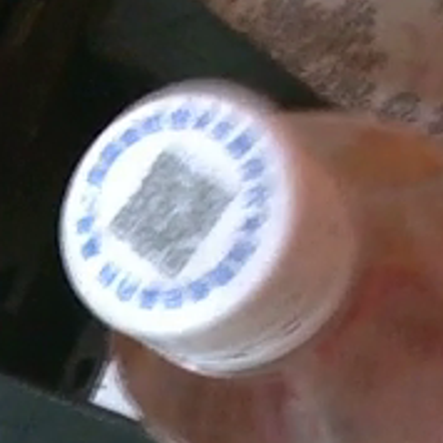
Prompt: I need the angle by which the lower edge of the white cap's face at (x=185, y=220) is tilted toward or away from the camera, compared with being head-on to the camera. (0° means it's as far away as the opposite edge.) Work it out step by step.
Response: Normal (right, down, forward): [-0.31, -0.27, -0.91]
Result: 17° toward the camera

